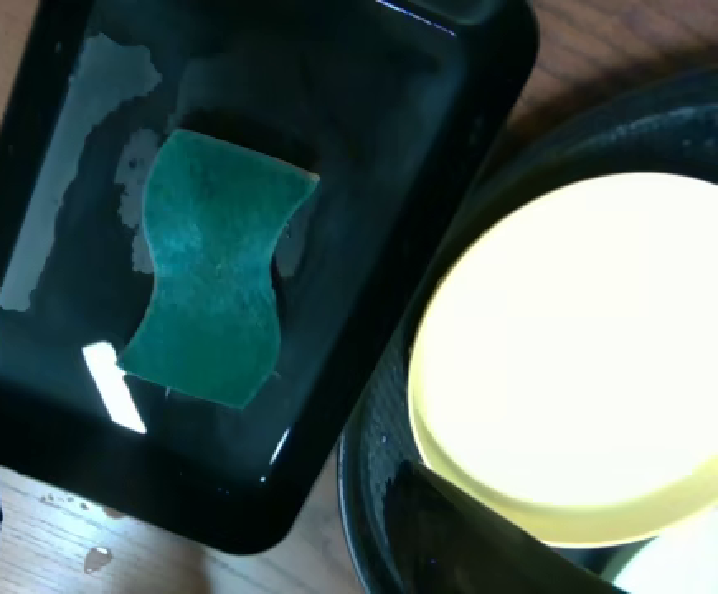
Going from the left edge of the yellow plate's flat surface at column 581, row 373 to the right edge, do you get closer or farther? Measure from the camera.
Farther

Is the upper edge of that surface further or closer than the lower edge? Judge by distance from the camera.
Closer

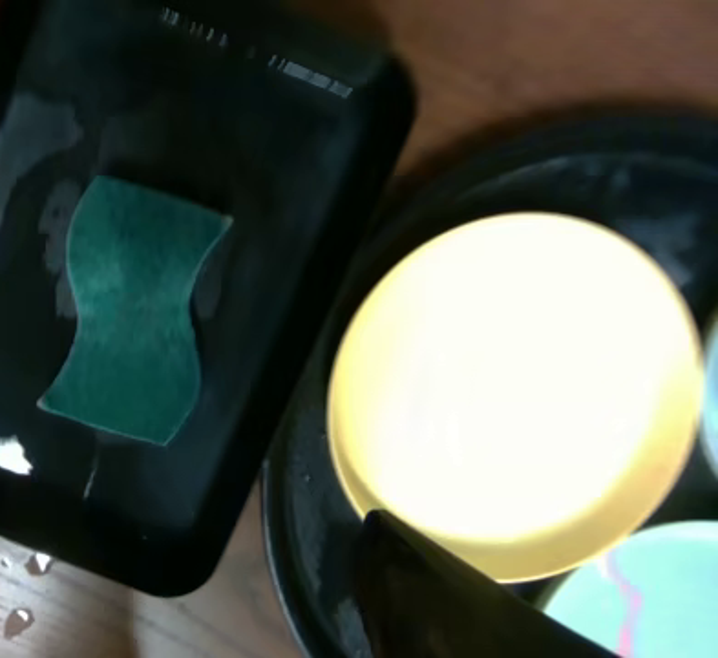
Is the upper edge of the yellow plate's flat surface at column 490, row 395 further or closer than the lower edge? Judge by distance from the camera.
Closer

